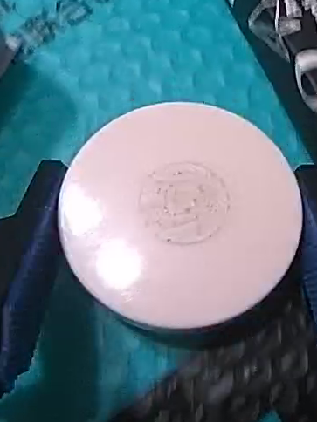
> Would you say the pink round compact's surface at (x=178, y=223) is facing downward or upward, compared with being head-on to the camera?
upward
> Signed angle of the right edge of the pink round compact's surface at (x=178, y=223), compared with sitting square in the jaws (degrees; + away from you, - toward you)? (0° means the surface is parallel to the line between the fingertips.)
0
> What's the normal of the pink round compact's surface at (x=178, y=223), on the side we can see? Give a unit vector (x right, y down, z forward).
x=-0.02, y=-0.32, z=-0.95
